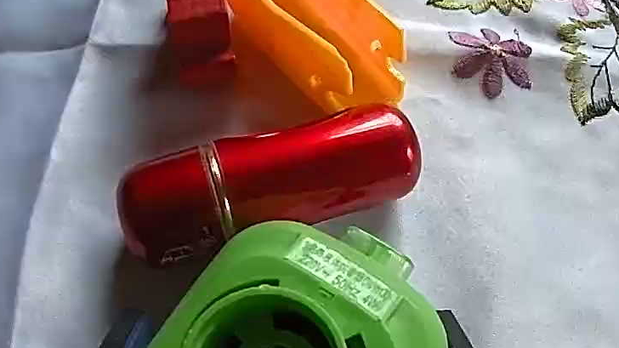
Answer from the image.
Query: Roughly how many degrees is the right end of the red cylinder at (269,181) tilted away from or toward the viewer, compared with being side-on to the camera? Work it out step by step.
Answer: Ends: right (418,142); left (119,220)
Axis, left to right (right, down, forward): x=0.94, y=-0.25, z=0.24
Result: 10 degrees away
